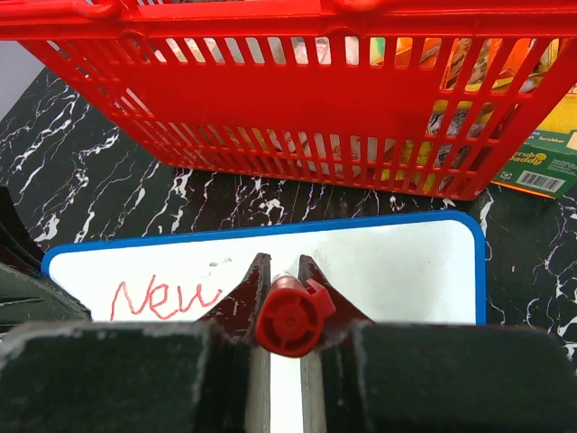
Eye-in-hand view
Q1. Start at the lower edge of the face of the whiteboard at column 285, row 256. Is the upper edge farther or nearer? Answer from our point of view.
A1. Nearer

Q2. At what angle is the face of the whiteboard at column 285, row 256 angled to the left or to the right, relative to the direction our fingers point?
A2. Left by 11°

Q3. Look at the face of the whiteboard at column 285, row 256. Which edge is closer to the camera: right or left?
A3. Right

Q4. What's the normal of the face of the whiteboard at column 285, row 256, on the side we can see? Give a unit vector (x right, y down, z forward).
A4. x=-0.16, y=0.20, z=-0.97

